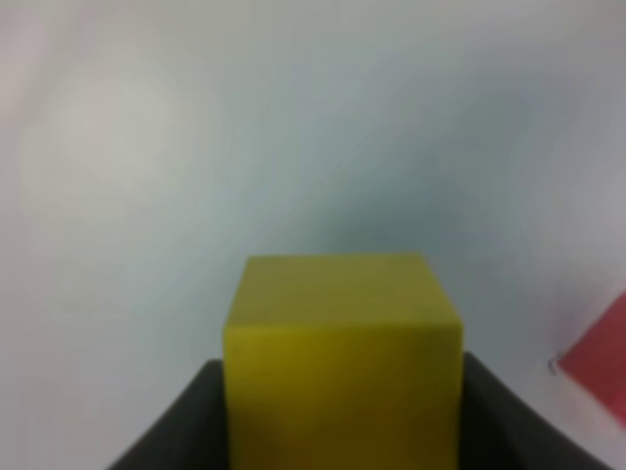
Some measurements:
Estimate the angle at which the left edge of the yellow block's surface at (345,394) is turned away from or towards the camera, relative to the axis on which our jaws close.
1 deg away.
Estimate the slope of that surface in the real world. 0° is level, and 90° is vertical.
5 deg.
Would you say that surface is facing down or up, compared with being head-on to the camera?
Down.
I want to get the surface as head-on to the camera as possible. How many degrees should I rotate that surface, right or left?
Turn it 4 deg left.
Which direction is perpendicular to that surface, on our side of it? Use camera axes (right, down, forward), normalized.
x=0.01, y=0.18, z=-0.98
